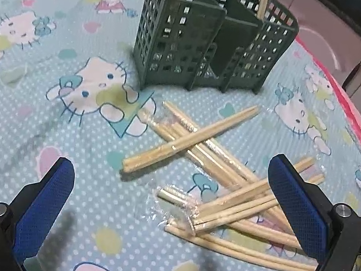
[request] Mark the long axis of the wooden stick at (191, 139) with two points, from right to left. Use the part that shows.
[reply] (258, 107) and (122, 168)
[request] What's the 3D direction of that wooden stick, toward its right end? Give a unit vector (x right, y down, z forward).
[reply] x=0.72, y=-0.29, z=0.63
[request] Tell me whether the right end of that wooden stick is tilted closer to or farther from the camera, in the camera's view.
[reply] Farther.
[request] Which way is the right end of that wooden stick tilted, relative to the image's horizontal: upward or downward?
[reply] Up.
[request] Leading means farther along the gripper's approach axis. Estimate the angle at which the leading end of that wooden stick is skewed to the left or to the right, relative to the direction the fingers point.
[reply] 49° right.
